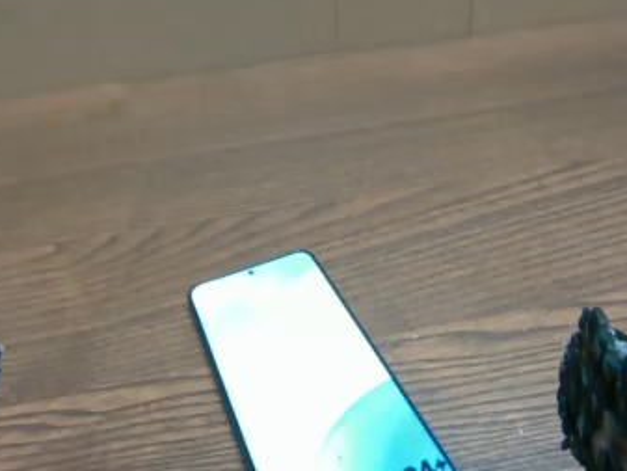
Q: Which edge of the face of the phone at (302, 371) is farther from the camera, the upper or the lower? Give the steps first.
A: Normal (right, down, forward): (-0.06, -0.77, -0.63)
Result: Upper.
